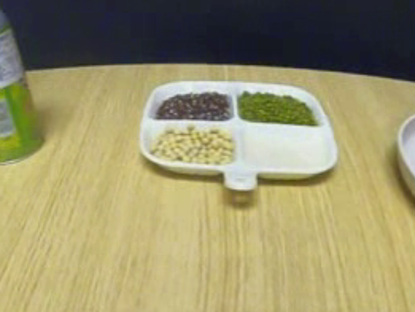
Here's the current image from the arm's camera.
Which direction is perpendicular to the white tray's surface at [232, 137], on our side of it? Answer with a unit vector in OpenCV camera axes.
(-0.05, -0.82, -0.57)

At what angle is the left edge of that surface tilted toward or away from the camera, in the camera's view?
2 deg away.

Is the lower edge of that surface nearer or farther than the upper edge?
Nearer.

